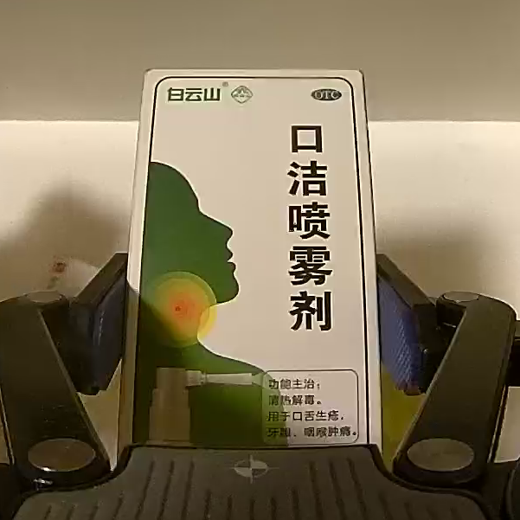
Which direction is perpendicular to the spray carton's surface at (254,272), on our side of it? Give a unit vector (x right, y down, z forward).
(-0.01, -0.27, -0.96)
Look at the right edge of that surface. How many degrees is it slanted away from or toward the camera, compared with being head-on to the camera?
Toward the camera by 1°
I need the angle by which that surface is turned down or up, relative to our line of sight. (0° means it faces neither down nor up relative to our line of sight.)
Up by 14°
